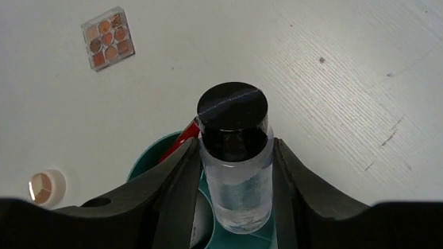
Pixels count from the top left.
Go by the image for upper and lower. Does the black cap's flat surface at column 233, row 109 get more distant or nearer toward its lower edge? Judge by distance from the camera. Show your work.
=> Normal (right, down, forward): (-0.04, -0.64, -0.77)
Result: Nearer.
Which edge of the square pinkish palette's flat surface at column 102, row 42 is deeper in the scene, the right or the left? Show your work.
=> Normal (right, down, forward): (-0.36, -0.06, -0.93)
Result: Left.
